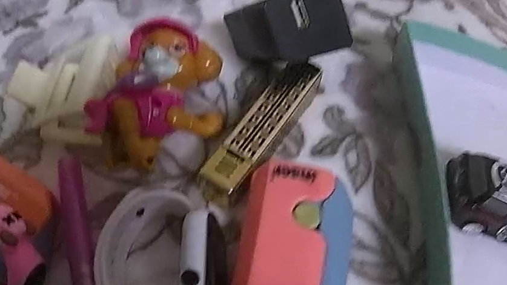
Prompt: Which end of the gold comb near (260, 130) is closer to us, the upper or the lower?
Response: The lower end

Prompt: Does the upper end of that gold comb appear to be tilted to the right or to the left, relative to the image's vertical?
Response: To the right

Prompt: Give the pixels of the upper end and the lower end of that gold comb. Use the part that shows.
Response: (314, 64) and (205, 197)

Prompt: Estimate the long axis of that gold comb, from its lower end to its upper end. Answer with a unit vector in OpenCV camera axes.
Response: [0.55, -0.68, 0.49]

